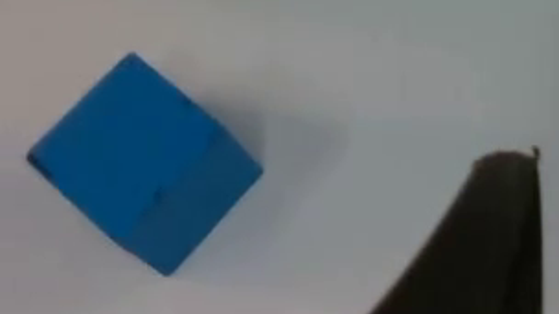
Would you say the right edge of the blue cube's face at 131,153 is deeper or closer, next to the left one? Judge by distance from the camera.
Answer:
closer
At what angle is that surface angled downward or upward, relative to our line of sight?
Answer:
22 degrees upward
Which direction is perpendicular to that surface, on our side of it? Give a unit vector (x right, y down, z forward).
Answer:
(-0.26, -0.33, -0.91)
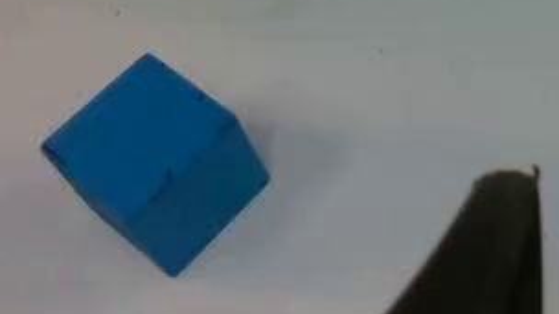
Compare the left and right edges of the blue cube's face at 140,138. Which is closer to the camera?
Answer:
the right edge
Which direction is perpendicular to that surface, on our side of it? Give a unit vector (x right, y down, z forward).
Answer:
(-0.25, -0.48, -0.84)
